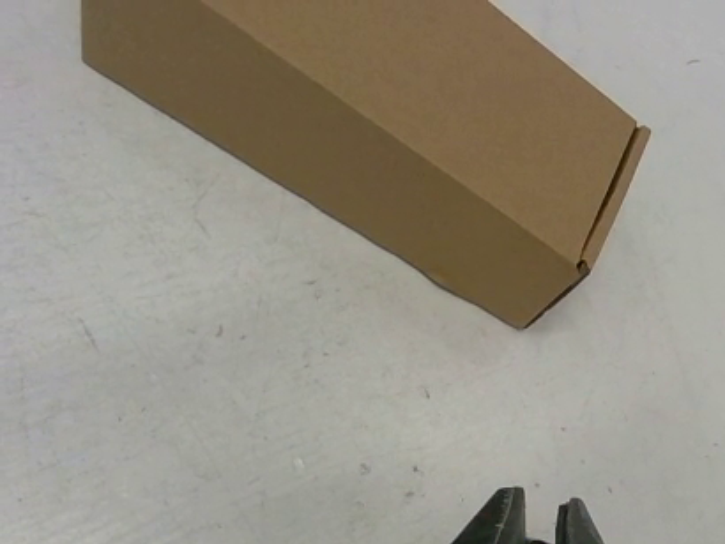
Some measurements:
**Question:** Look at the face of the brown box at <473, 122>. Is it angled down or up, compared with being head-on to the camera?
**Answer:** Up

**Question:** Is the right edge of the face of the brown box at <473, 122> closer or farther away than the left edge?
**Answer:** Farther away

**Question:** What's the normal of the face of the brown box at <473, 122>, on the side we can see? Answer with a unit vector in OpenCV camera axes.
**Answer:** [0.29, -0.50, -0.81]

